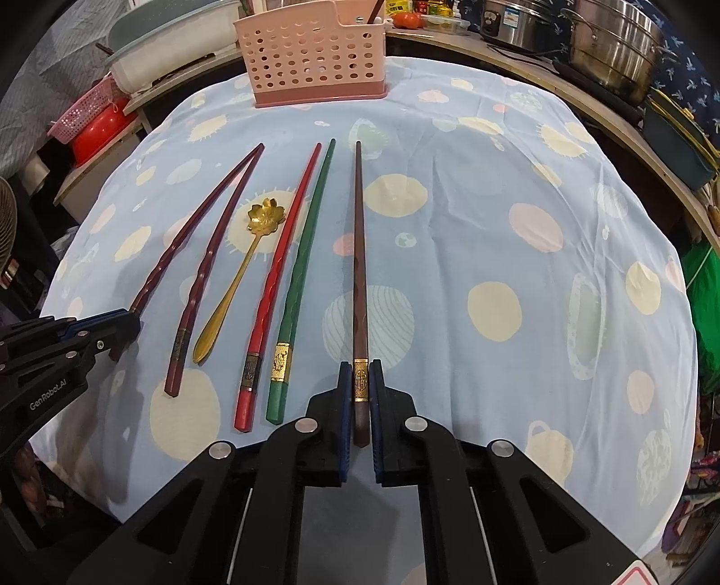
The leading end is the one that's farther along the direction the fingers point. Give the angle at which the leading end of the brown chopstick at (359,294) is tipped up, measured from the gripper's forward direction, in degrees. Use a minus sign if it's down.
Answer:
45
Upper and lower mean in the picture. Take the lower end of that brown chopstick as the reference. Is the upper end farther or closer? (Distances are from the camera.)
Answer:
farther
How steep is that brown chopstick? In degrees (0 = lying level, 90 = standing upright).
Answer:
2 degrees
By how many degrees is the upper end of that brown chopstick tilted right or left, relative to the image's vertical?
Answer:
left by 1 degree
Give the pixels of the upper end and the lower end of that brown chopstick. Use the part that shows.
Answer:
(358,141) and (361,447)
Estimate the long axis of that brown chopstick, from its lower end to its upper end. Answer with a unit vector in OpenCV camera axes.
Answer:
(-0.01, -0.84, 0.54)
